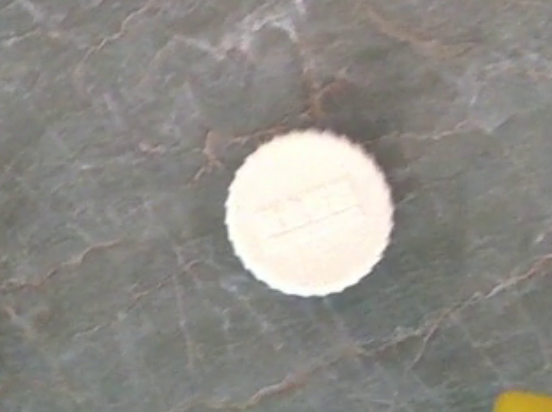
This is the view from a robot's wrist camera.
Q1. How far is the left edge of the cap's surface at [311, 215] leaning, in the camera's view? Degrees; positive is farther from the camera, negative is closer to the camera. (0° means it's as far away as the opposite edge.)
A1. 3

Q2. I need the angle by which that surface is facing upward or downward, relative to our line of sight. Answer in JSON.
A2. {"direction": "down", "degrees": 7}

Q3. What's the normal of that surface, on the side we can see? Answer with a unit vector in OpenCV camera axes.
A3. [-0.10, 0.10, -0.99]

